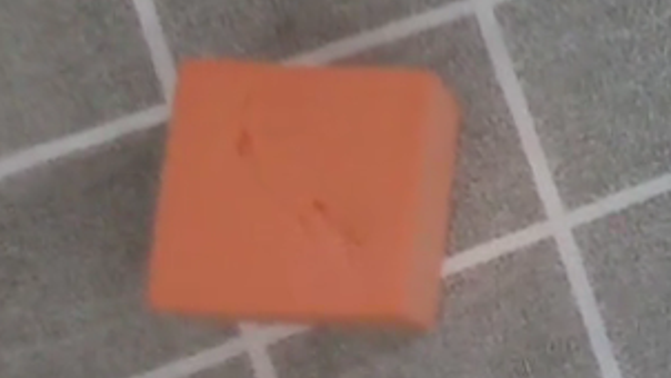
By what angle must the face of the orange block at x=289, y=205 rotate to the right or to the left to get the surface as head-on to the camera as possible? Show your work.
Normal (right, down, forward): [-0.14, -0.14, -0.98]
Result: Turn it 9 deg right

